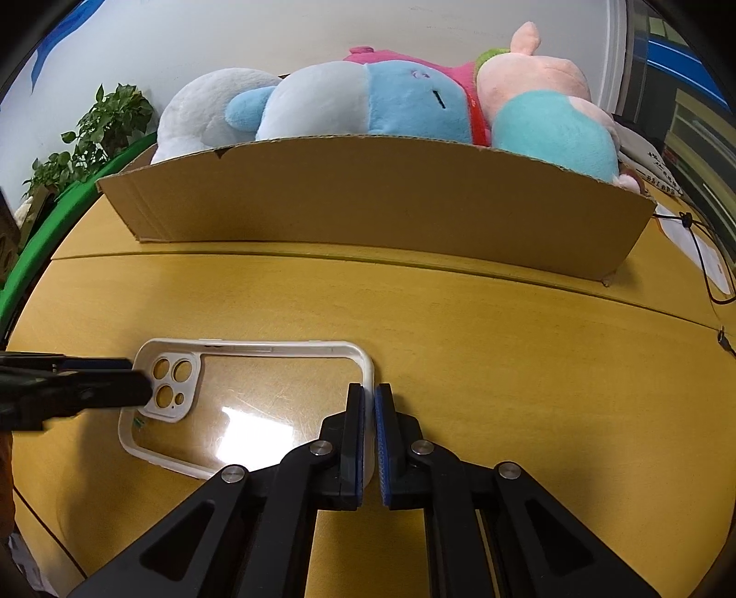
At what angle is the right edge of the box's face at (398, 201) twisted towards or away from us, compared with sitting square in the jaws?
Towards us by 10 deg
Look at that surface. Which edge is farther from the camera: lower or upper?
The lower edge
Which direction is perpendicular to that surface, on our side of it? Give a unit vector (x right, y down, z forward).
x=-0.18, y=0.84, z=-0.52
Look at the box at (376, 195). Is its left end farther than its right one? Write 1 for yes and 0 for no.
1
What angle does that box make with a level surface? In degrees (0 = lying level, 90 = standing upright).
2 deg
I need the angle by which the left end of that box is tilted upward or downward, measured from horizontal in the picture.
Upward by 4 deg
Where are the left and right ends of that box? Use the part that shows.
(99, 216) and (647, 259)
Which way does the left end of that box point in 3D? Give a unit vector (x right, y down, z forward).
x=-0.98, y=-0.13, z=0.13
